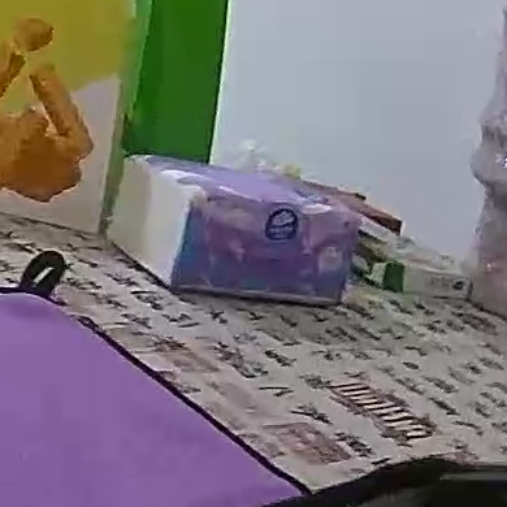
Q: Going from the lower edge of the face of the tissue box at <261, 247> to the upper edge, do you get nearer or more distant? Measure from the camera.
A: Nearer
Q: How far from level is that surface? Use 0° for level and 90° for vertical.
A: 89°
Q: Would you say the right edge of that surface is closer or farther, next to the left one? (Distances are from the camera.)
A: Farther
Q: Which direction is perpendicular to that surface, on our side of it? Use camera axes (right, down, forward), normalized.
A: x=0.50, y=0.30, z=-0.81
